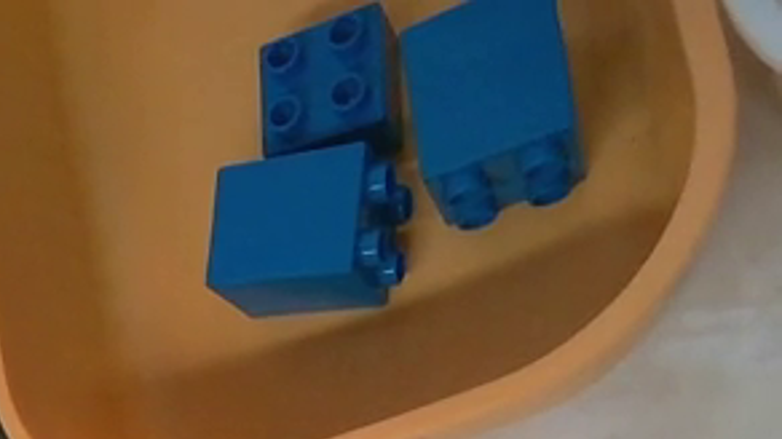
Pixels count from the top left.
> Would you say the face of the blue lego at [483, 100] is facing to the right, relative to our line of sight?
no
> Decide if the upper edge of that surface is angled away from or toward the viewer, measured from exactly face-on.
away
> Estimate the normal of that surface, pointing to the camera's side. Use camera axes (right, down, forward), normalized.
(-0.23, -0.38, -0.90)
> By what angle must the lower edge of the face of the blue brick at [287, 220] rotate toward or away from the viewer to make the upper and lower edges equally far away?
turn it 21 deg away from the viewer
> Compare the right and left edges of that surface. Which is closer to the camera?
right
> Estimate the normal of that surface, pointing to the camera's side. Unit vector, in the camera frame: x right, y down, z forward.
(-0.27, -0.34, -0.90)
